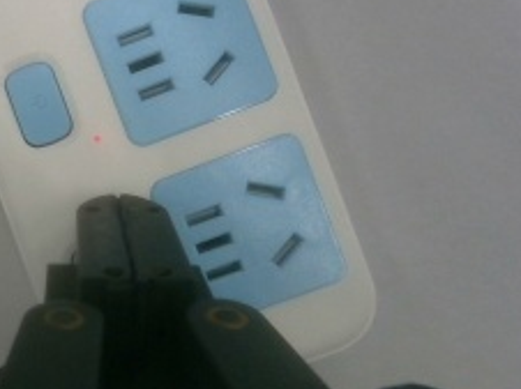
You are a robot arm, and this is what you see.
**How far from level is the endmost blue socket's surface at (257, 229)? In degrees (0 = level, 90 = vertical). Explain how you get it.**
Normal (right, down, forward): x=0.30, y=-0.01, z=-0.95
Up: x=0.30, y=0.00, z=-0.95
Result: 1°

